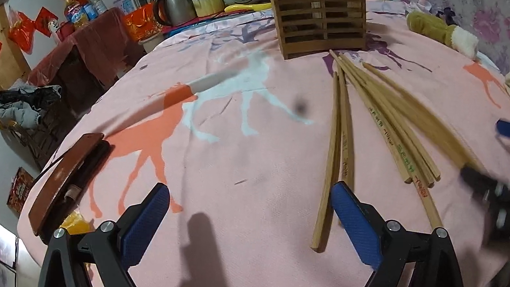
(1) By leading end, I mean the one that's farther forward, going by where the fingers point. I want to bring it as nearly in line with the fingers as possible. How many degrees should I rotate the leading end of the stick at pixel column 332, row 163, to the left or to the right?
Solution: turn it 23° to the left
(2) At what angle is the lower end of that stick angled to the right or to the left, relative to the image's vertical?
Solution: 6° to the left
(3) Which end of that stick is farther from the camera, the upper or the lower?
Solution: the upper end
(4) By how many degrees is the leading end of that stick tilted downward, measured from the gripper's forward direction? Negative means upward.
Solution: -30
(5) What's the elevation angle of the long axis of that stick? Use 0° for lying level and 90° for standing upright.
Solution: 0°
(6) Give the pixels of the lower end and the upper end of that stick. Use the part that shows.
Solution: column 316, row 252 and column 336, row 72
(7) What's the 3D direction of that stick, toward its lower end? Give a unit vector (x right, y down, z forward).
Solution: x=-0.33, y=0.71, z=-0.62
